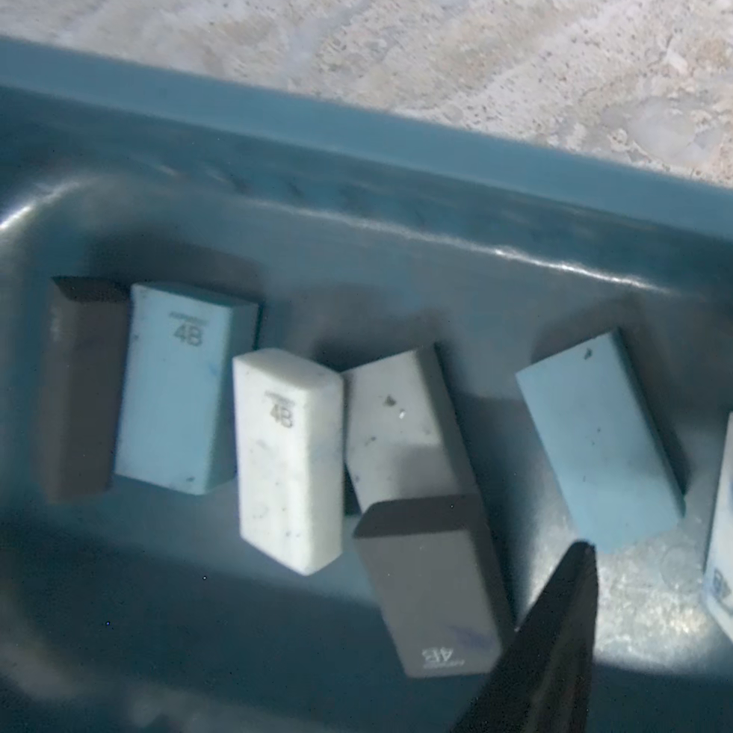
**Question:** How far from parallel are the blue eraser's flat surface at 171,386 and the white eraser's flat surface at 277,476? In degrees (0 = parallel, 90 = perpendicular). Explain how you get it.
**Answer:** Normal (right, down, forward): [-0.54, 0.21, -0.81]
Other normal: [-0.76, 0.28, -0.59]
Result: 19 degrees

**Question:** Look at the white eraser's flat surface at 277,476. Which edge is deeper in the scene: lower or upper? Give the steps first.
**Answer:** Normal (right, down, forward): [-0.76, 0.28, -0.59]
Result: The lower edge

